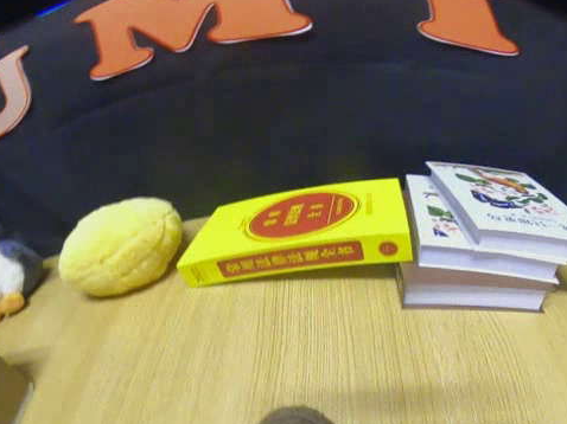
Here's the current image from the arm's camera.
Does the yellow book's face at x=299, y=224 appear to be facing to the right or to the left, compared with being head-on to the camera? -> Left.
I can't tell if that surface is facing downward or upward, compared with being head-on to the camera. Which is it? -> Up.
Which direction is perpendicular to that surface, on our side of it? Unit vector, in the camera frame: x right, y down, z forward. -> (-0.31, -0.87, -0.40)
